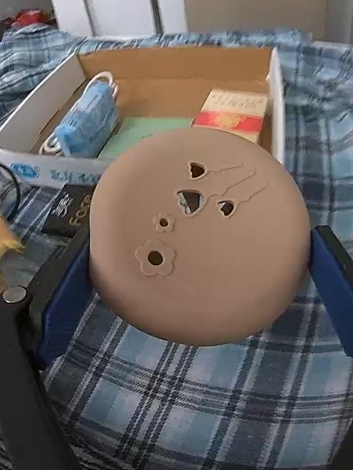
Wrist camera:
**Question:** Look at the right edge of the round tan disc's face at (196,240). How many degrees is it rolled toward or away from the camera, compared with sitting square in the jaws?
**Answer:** Away by 2 degrees.

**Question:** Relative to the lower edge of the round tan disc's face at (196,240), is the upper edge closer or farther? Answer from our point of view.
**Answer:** Farther.

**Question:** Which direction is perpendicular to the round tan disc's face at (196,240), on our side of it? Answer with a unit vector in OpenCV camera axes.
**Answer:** x=-0.02, y=-0.31, z=-0.95

